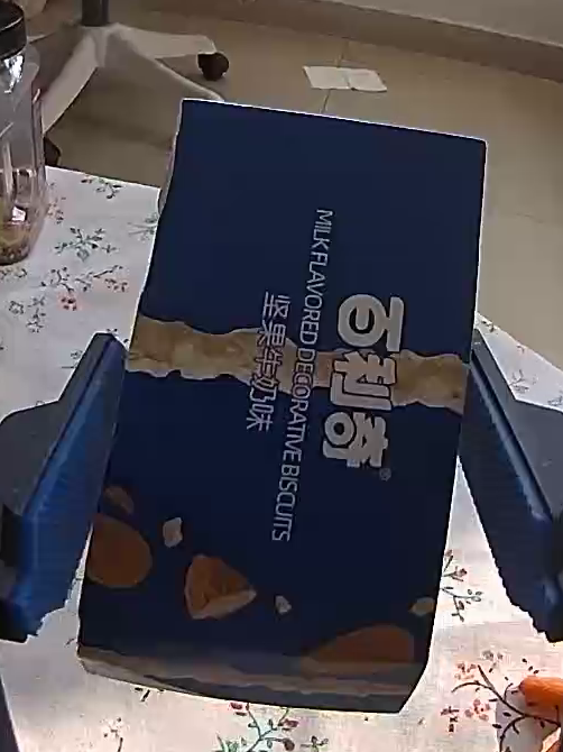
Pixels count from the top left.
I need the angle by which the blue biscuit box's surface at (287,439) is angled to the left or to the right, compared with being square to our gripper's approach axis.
0 degrees
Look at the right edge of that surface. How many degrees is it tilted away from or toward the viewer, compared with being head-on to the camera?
away by 1 degree
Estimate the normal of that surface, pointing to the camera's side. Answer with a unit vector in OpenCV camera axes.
x=0.01, y=-0.15, z=-0.99
